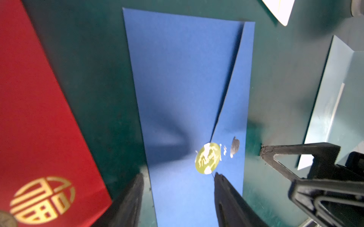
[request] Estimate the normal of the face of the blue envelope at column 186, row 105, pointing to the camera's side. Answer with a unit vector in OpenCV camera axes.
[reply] x=0.46, y=0.23, z=-0.86
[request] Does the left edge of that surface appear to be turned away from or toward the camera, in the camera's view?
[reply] Toward the camera.
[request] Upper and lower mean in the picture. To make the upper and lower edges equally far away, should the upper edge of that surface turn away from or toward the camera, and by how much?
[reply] Turn it away from the camera by 12°.
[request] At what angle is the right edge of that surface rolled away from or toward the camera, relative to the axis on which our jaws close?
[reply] Away from the camera by 27°.
